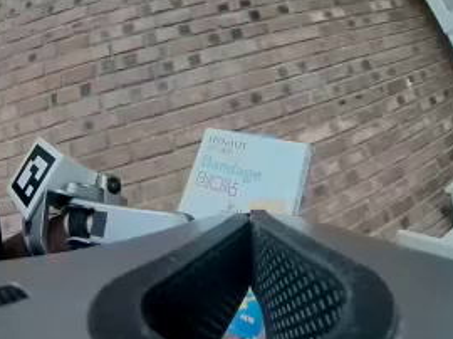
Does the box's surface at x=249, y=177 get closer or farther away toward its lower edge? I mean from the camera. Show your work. Normal (right, down, forward): [-0.45, -0.19, -0.87]
Result: closer
